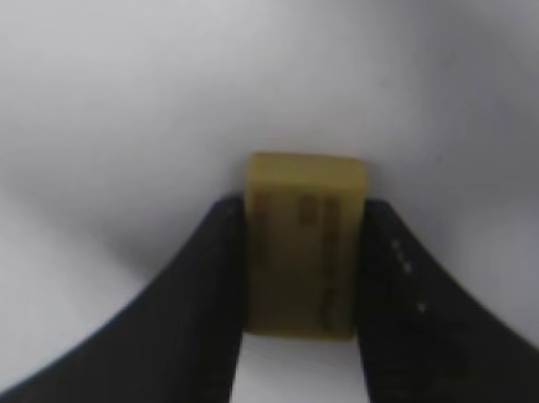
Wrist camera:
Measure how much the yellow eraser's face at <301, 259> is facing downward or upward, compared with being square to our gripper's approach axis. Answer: upward by 4 degrees
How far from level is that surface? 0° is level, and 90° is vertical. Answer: 1 degree
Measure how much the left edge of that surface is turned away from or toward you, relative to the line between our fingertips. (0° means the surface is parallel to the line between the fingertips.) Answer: away from me by 3 degrees
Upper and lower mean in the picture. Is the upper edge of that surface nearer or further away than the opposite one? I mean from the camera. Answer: nearer
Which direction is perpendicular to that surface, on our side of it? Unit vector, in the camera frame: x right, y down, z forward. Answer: (-0.08, 0.46, -0.88)
